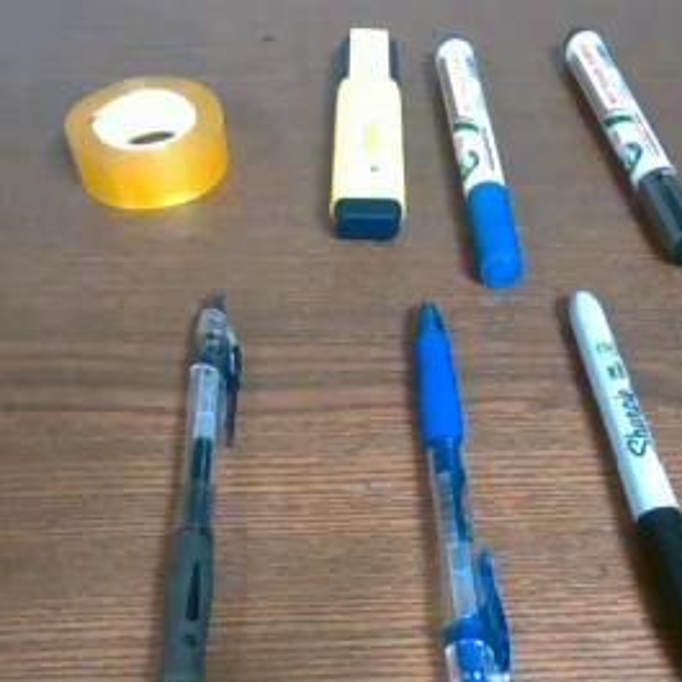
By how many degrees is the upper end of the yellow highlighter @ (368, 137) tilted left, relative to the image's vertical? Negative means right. 0
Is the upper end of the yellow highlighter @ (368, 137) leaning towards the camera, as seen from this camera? no
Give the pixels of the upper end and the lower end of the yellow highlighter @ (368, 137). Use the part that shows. (367, 29) and (368, 238)
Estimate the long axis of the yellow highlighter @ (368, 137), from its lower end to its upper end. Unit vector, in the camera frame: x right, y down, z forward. x=0.02, y=-0.75, z=0.66
